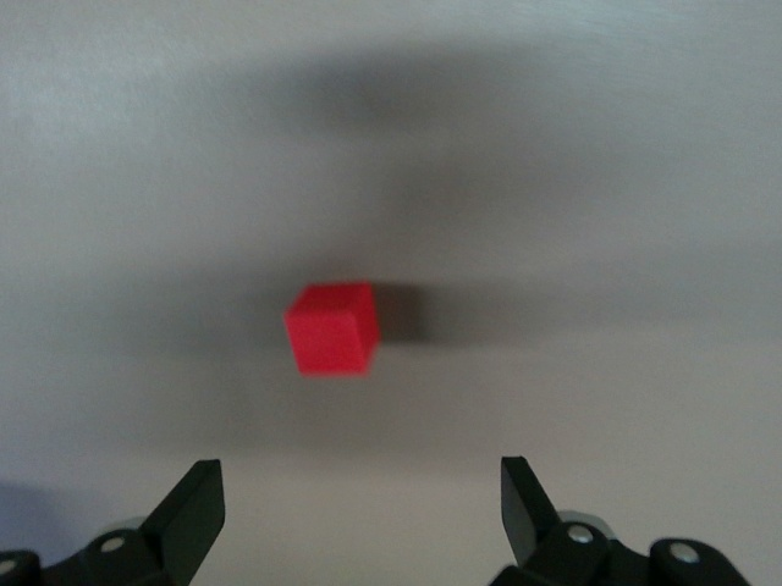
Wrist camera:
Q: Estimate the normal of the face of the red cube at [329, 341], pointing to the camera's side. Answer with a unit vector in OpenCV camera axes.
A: x=-0.15, y=0.41, z=-0.90
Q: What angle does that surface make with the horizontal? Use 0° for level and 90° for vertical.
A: 3°
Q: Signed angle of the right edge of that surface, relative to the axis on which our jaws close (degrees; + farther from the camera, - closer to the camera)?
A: -9
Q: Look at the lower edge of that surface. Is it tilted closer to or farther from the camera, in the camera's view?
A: farther
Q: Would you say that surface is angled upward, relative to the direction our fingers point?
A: no
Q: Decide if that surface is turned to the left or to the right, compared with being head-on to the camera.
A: left
